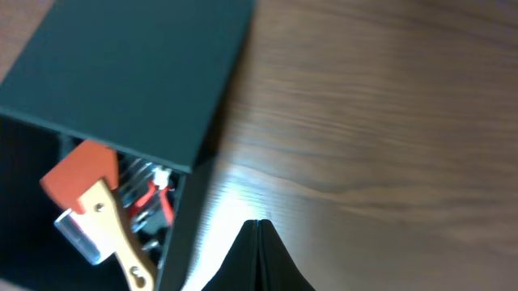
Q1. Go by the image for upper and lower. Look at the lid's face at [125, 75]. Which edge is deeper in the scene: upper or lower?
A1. The upper edge.

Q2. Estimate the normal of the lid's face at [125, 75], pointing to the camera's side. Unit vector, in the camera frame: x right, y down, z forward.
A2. x=-0.01, y=-0.26, z=-0.96

